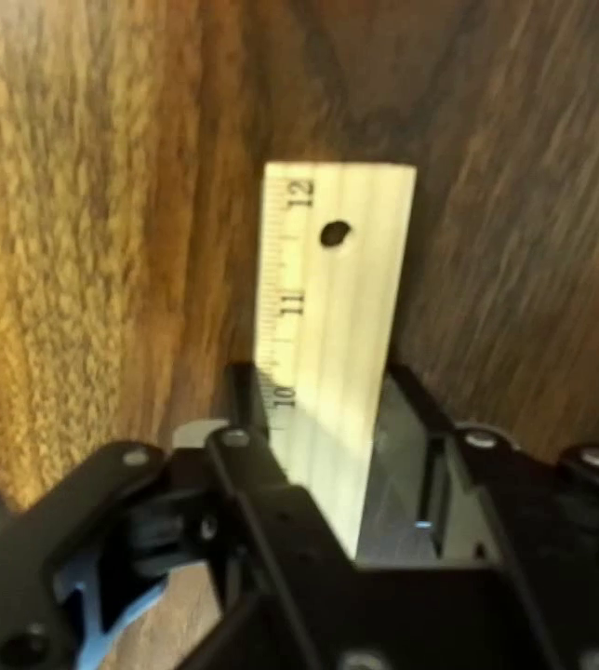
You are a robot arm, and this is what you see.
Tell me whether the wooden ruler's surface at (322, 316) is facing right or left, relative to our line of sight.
right

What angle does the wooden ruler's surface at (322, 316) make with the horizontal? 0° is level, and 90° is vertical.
3 deg

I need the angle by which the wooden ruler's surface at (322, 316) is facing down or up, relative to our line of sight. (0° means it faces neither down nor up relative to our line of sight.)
25 deg down

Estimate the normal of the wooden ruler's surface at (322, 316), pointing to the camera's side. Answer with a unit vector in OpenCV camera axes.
[0.17, 0.43, -0.88]

